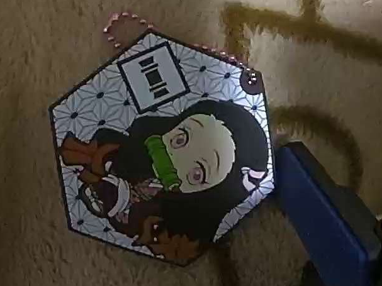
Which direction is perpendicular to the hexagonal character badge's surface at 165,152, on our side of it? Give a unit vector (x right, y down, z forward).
(0.20, 0.09, -0.97)
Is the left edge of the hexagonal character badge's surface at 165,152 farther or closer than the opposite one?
closer
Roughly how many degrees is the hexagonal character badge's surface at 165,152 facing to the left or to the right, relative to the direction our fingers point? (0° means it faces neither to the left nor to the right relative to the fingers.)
left by 1 degree
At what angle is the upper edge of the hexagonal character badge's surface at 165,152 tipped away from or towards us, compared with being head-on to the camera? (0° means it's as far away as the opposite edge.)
towards by 7 degrees
